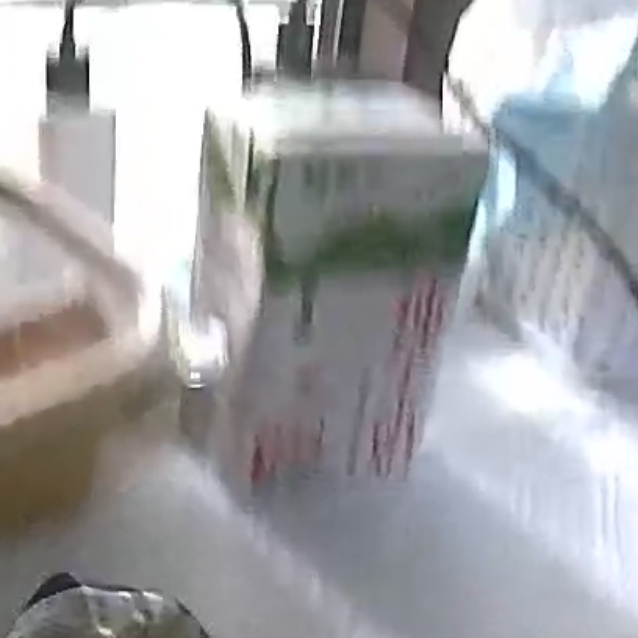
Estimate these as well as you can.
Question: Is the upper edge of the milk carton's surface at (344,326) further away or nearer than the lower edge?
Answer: nearer

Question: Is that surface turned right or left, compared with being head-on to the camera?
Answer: right

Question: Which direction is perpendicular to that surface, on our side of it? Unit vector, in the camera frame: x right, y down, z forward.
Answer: (0.37, 0.53, -0.76)

